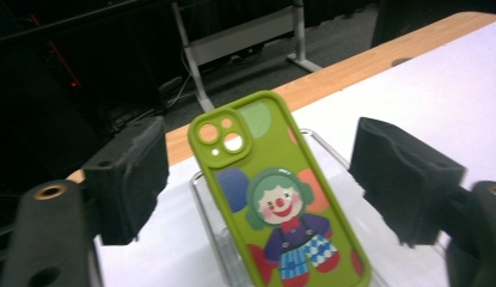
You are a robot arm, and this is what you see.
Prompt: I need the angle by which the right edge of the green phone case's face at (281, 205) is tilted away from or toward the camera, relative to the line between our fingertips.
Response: 4° away

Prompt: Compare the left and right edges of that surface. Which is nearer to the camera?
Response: left

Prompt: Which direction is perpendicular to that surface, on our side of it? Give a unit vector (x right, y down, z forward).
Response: x=0.10, y=-0.25, z=-0.96

